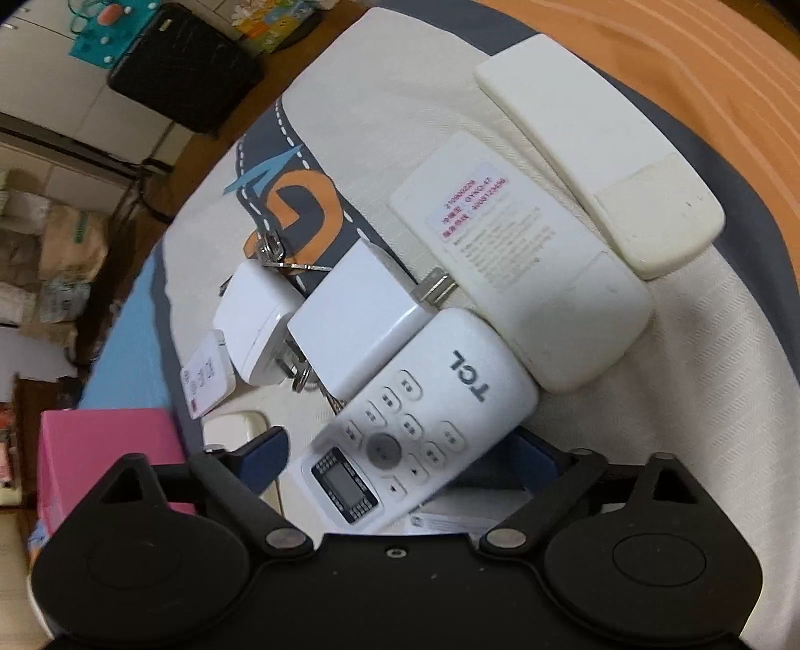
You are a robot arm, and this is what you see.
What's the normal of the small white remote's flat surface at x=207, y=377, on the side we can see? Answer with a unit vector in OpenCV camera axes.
x=-0.60, y=0.04, z=-0.80
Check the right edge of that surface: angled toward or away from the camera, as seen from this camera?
Toward the camera
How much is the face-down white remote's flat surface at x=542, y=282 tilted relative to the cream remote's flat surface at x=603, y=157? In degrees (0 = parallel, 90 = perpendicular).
1°
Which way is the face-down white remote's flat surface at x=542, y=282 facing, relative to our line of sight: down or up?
Up
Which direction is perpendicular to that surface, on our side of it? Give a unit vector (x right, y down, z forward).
x=-0.46, y=-0.16, z=-0.88
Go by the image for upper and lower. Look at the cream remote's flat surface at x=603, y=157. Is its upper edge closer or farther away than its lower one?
Farther away
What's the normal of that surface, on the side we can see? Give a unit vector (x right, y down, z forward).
x=-0.47, y=-0.18, z=-0.86
